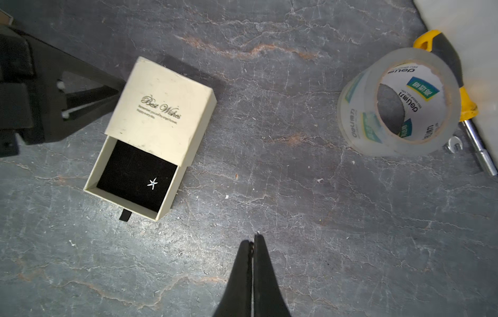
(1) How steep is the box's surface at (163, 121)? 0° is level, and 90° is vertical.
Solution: 2 degrees
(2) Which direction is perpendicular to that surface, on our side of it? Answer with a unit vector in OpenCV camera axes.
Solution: (0.09, -0.01, -1.00)
